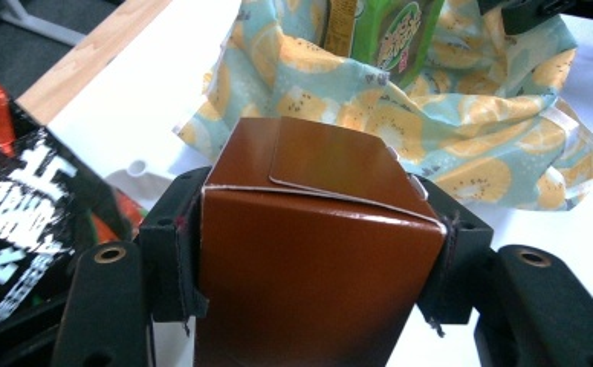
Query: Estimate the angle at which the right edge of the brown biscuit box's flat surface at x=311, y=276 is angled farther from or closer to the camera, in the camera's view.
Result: farther from the camera by 4°
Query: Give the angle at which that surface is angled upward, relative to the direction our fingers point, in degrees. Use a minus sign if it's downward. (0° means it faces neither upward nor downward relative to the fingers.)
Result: -8
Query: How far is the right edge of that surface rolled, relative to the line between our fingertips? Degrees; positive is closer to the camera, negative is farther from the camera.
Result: 3
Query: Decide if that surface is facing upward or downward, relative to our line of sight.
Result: downward
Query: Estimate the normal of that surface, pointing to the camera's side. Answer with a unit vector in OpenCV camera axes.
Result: x=0.03, y=0.43, z=-0.90
